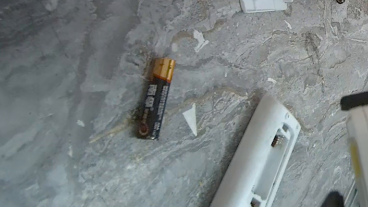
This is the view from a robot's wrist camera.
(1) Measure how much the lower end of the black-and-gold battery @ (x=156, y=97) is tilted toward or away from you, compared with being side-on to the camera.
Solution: 5 deg toward me
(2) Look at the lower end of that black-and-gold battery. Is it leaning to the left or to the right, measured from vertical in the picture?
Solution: to the left
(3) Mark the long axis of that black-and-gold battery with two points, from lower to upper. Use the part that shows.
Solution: (x=145, y=139) and (x=166, y=57)
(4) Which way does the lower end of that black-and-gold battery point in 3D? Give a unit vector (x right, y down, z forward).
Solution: (-0.16, 0.98, -0.08)
